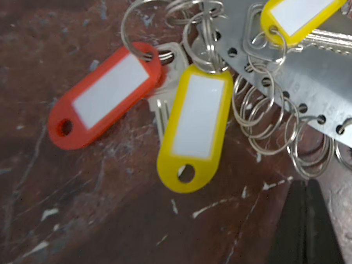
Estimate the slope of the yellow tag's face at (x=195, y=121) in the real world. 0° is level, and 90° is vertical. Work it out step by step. Normal (right, down, forward): x=-0.25, y=-0.01, z=-0.97
Up: x=-0.30, y=0.11, z=-0.95
Result: 7°
